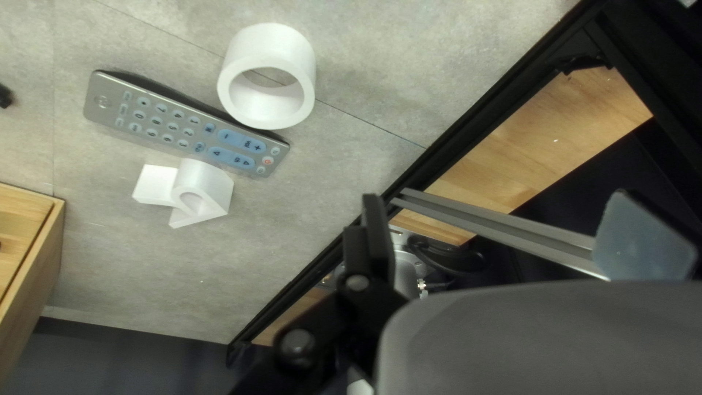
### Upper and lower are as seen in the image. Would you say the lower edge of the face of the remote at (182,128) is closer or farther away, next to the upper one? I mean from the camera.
farther away

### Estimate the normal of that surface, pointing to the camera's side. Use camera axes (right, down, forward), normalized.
(0.11, 0.78, -0.62)

